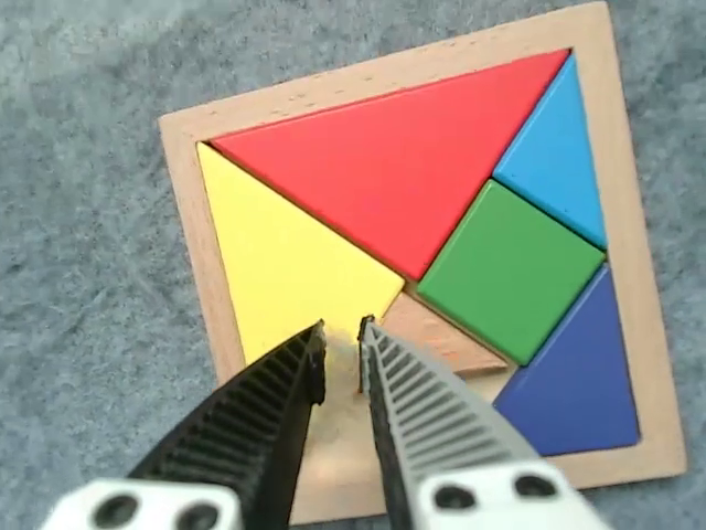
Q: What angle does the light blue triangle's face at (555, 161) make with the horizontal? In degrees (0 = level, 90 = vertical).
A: 4°
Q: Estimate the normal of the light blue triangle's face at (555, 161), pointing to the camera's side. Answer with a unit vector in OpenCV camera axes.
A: [-0.12, 0.09, -0.99]
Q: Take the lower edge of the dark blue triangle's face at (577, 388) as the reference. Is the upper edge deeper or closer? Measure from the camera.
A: closer
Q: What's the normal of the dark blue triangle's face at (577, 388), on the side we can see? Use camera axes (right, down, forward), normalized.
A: [-0.11, 0.10, -0.99]
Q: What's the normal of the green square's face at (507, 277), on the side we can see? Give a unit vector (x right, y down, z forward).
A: [-0.12, 0.08, -0.99]
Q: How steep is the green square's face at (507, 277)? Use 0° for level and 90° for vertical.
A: 4°
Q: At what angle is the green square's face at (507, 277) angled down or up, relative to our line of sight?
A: 6° down
